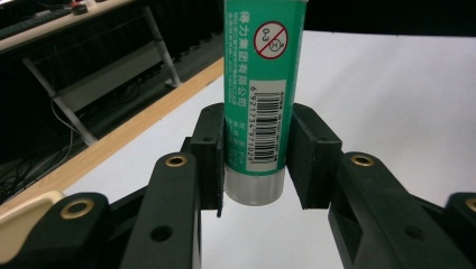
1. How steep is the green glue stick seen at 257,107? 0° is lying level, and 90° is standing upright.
71°
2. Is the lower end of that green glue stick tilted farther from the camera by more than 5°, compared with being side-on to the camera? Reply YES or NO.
YES
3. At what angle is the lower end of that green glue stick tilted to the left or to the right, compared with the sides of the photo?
to the left by 2°
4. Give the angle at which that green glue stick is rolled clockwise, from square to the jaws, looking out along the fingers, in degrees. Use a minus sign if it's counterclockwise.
0
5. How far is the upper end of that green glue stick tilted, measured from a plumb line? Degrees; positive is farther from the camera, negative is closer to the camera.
14
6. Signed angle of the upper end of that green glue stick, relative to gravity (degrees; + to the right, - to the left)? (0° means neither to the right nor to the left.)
14
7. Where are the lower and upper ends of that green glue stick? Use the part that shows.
253,205 and 261,0
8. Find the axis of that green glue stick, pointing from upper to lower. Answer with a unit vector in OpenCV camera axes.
(0.00, 0.90, 0.44)
